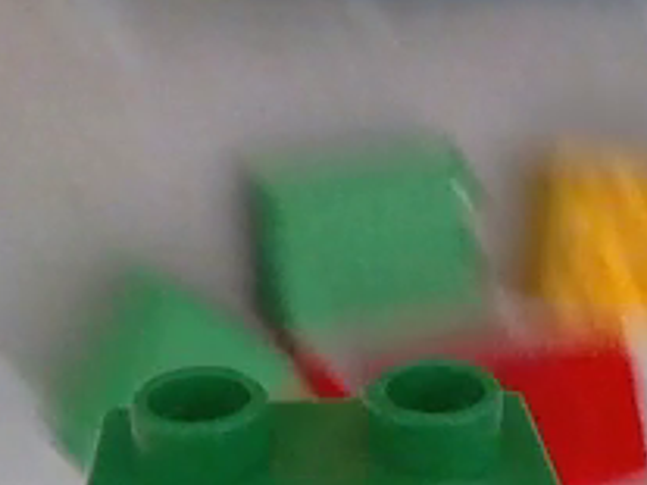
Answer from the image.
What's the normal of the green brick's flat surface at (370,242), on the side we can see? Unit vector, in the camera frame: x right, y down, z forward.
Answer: [0.32, 0.11, -0.94]
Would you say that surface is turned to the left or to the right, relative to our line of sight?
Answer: to the right
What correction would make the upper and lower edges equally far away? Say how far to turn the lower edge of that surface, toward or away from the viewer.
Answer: turn it 7 degrees toward the viewer
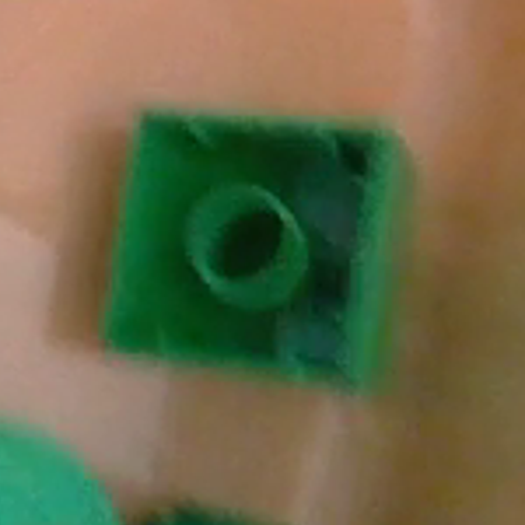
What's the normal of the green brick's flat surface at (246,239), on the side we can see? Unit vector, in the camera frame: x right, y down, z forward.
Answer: [-0.07, -0.11, -0.99]
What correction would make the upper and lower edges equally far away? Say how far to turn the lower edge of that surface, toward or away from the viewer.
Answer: turn it 7 degrees away from the viewer
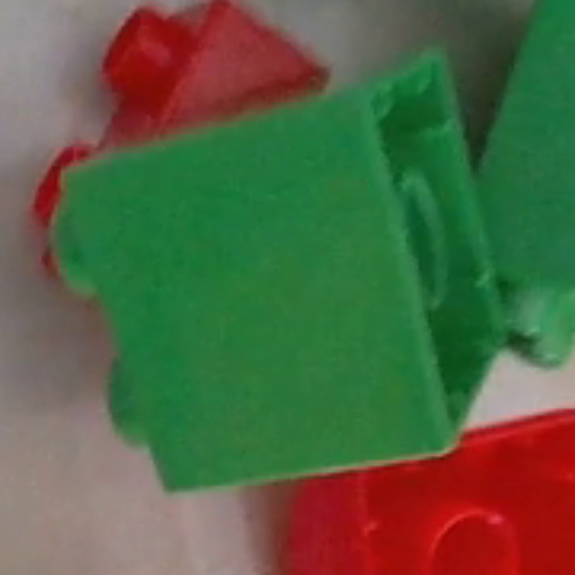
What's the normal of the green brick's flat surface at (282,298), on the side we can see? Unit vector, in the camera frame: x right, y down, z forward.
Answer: [-0.30, 0.27, -0.91]
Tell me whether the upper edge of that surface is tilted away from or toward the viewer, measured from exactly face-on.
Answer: toward the viewer
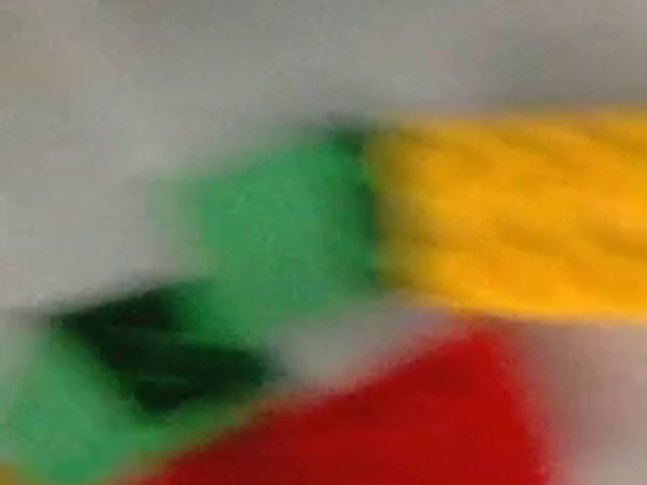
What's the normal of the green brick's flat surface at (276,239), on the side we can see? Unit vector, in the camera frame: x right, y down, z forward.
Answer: [-0.70, 0.22, -0.68]
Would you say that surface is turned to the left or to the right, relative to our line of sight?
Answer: to the left
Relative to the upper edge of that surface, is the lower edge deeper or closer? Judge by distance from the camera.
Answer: deeper
